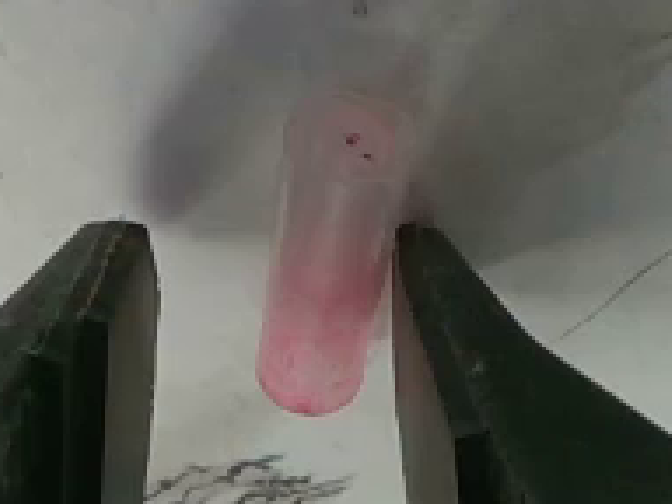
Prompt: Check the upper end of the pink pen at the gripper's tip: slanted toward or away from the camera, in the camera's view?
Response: toward the camera

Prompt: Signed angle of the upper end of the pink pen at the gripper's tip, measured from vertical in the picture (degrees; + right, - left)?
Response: 9

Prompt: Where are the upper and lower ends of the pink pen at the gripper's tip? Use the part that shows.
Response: column 358, row 94 and column 307, row 414

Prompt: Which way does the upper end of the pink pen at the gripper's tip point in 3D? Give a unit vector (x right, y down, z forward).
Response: [0.11, -0.68, -0.72]

